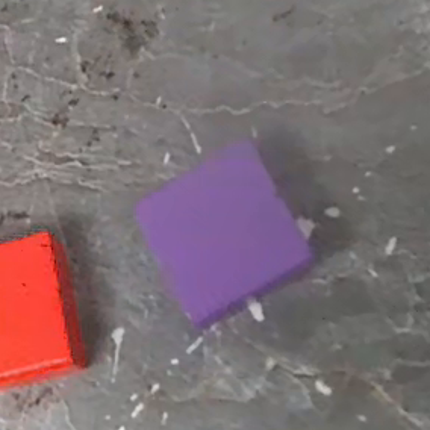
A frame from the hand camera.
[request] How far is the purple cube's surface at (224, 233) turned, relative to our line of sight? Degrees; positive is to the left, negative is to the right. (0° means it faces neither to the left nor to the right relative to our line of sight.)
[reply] 6
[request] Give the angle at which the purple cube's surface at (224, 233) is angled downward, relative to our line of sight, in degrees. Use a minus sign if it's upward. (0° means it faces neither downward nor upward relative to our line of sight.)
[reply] -11
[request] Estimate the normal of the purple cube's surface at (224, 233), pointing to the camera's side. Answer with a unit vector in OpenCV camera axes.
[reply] [-0.12, -0.21, -0.97]
